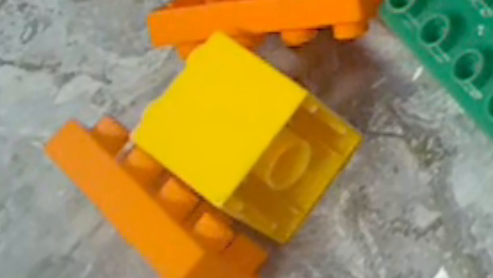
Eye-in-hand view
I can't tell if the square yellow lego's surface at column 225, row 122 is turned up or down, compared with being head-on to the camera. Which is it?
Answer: Up.
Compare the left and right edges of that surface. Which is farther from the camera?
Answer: Left.
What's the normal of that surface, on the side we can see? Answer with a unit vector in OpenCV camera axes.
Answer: (-0.52, -0.38, -0.77)
